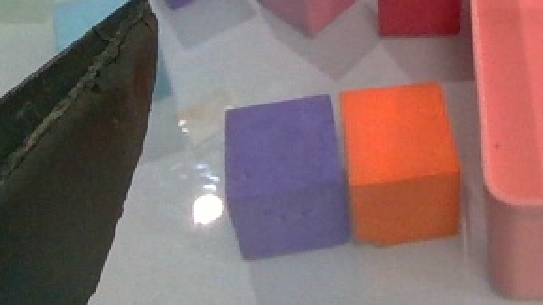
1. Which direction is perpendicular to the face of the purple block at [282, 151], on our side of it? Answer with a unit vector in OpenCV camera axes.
(-0.14, -0.56, -0.82)
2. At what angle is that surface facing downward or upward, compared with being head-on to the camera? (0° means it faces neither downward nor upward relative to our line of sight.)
34° up
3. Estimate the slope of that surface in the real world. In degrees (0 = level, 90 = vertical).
2°
